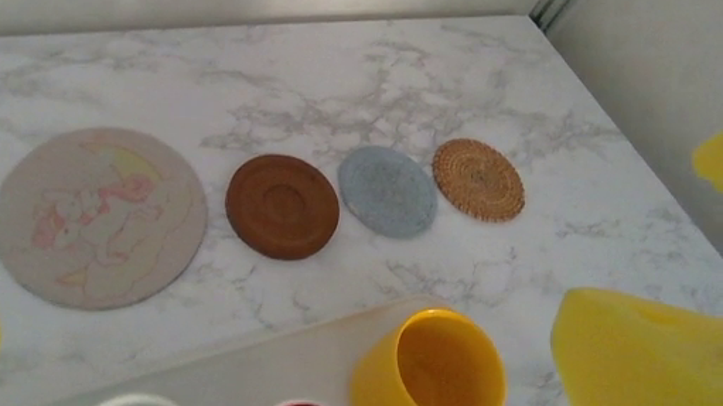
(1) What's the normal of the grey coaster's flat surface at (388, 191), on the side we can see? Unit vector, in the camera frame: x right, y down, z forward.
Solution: [0.36, -0.51, -0.78]
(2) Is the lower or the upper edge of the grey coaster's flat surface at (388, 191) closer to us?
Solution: Lower.
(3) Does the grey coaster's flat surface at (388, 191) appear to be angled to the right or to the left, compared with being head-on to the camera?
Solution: Right.
